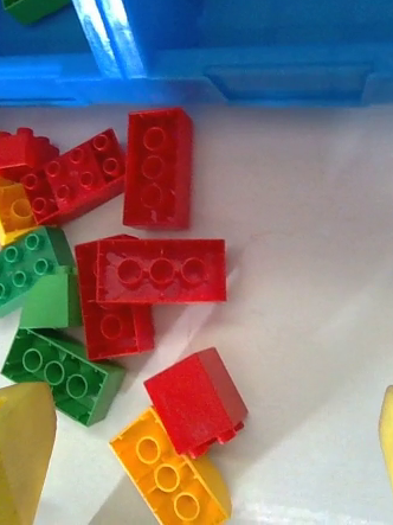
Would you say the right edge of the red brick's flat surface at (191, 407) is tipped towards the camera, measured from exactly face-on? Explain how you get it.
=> Normal (right, down, forward): (-0.30, -0.08, -0.95)
Result: Yes.
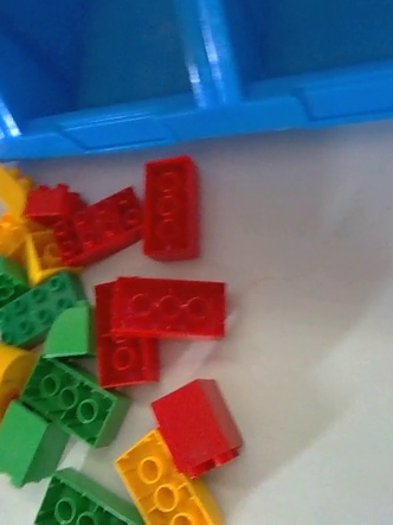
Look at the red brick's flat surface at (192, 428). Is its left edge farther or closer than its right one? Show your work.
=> Normal (right, down, forward): (-0.29, -0.24, -0.93)
Result: Farther.
